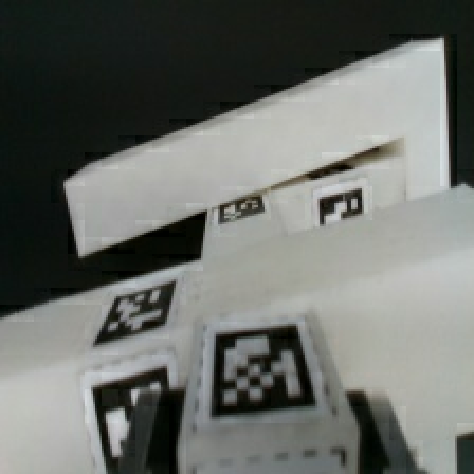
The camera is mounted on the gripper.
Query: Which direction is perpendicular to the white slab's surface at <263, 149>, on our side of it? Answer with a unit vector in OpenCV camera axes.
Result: x=0.02, y=0.26, z=-0.97
